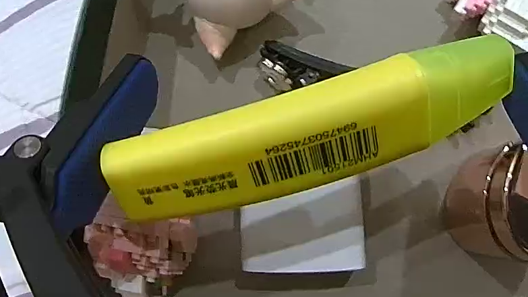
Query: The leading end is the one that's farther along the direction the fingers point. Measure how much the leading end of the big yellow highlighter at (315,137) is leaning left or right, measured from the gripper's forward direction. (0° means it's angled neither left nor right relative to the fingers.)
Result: 72 deg right
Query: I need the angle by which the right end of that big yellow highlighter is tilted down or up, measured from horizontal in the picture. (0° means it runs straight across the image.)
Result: 19 deg up
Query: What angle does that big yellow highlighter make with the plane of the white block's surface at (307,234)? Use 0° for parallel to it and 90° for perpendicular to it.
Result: 1 deg
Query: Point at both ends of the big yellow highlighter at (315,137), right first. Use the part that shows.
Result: (514,51) and (106,191)
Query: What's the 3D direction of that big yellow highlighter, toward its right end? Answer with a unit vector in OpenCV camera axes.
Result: x=0.95, y=-0.31, z=-0.05
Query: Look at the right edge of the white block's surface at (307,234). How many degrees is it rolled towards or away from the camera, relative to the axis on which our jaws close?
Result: 2 deg away from the camera
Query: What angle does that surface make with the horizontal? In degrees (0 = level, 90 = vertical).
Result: 1 deg
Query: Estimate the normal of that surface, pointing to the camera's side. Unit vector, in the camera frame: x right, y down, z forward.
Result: x=-0.08, y=-0.15, z=-0.99
